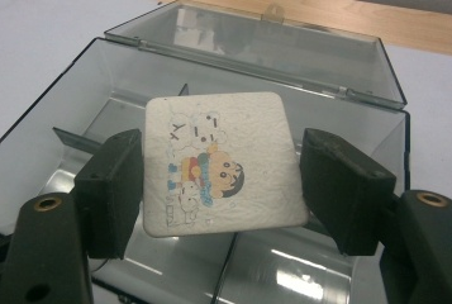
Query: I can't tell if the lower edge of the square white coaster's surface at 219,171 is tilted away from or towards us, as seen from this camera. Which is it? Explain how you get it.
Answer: Normal (right, down, forward): [0.09, -0.42, -0.90]
Result: towards
